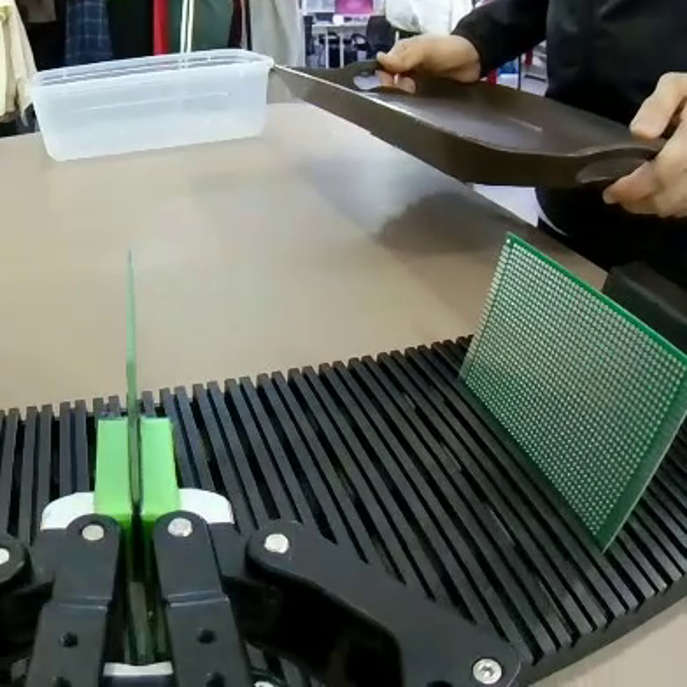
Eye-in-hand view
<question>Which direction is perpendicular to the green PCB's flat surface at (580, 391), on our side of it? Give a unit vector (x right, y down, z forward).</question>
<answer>(-0.88, -0.04, -0.47)</answer>
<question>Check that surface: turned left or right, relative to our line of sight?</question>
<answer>Left.</answer>
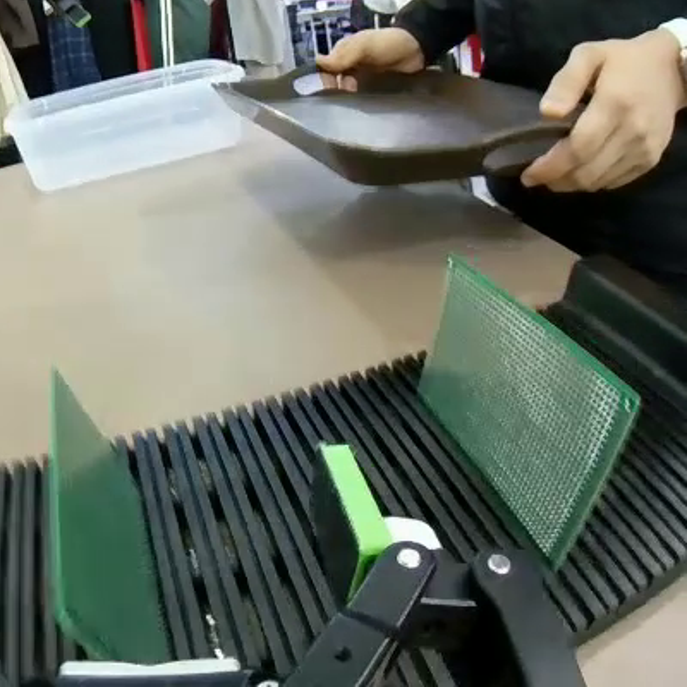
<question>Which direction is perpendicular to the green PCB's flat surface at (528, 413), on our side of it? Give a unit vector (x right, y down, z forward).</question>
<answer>(-0.90, 0.06, -0.44)</answer>
